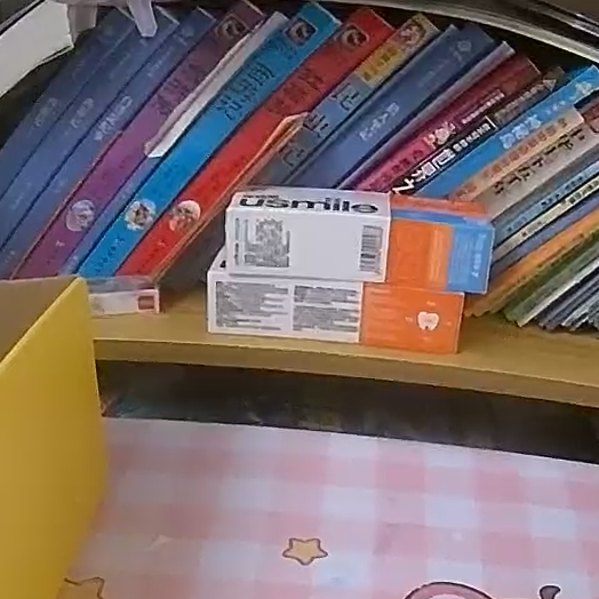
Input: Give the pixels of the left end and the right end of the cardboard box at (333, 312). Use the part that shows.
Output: (205, 301) and (461, 328)
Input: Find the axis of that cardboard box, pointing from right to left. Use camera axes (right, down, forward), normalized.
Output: x=-0.99, y=-0.10, z=0.07
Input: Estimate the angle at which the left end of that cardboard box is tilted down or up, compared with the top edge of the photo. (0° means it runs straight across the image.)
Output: up by 6 deg
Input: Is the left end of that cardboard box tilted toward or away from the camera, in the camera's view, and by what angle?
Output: away by 2 deg
